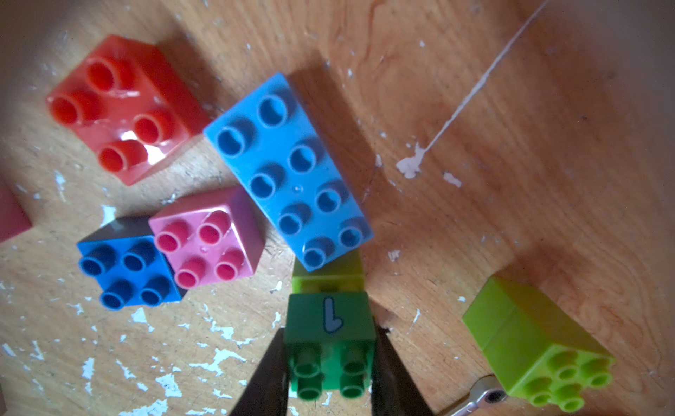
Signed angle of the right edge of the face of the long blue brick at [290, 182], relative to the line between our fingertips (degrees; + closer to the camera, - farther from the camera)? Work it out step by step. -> Normal (right, down, forward): x=0.07, y=0.38, z=-0.92
Line between the fingertips: x=1.00, y=0.01, z=0.02
Result: -3
